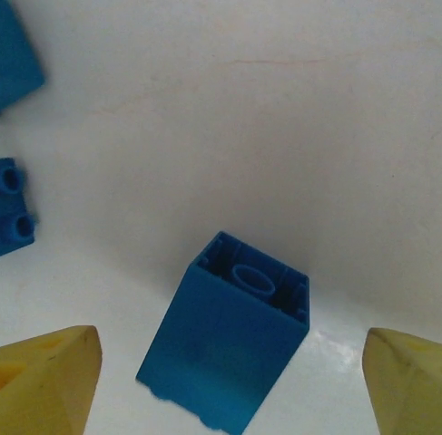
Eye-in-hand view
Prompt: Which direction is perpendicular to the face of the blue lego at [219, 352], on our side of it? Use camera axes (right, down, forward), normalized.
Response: x=-0.24, y=0.21, z=-0.95

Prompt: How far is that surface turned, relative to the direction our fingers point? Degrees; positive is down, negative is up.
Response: -14

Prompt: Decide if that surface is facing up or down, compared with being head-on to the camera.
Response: Down.

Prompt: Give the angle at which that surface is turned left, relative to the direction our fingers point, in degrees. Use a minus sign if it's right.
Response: 13

